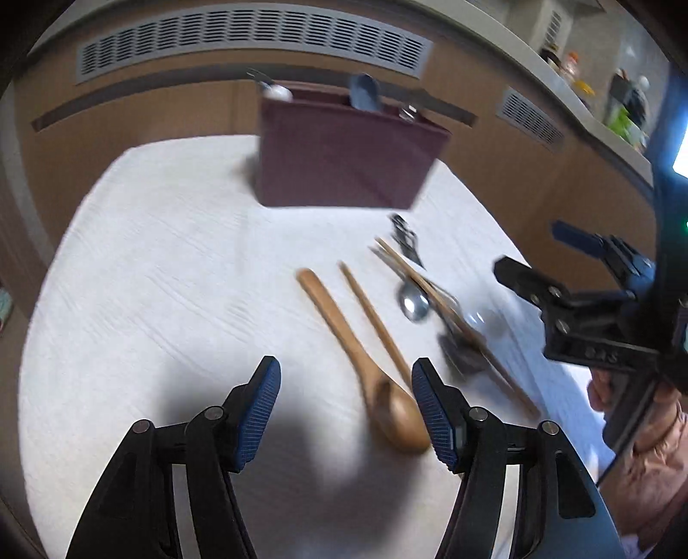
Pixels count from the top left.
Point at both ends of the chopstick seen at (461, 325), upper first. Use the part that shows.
(376, 238) and (538, 416)

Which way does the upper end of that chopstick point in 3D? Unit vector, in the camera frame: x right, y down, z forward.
x=-0.63, y=-0.69, z=0.34

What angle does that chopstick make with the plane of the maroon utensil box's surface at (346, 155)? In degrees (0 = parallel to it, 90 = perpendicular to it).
65 degrees

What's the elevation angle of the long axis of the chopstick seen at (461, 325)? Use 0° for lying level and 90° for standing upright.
3 degrees

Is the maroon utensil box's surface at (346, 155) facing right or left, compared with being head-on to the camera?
right

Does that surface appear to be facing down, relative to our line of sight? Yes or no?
yes

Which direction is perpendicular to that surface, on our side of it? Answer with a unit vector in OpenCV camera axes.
x=0.28, y=0.77, z=-0.57

